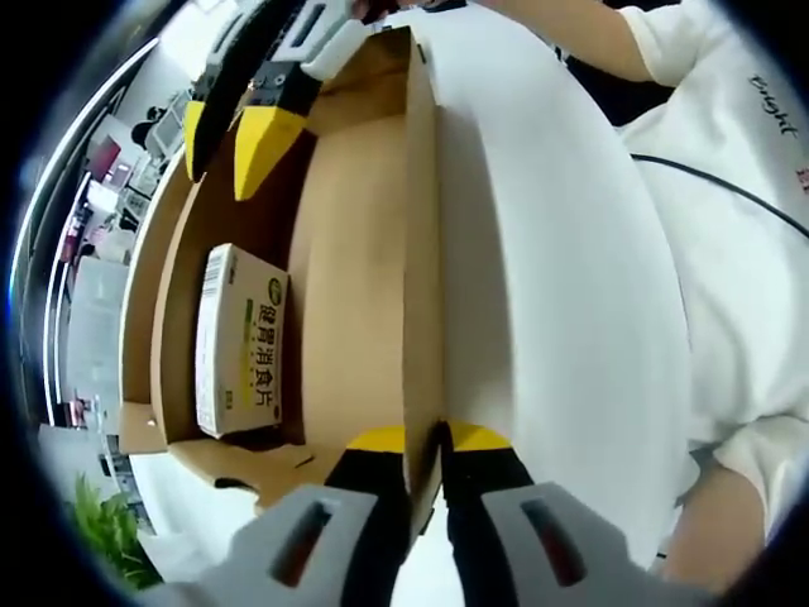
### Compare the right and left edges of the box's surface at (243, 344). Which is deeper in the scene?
The right edge

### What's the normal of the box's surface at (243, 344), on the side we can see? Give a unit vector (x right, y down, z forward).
x=0.95, y=-0.06, z=-0.31

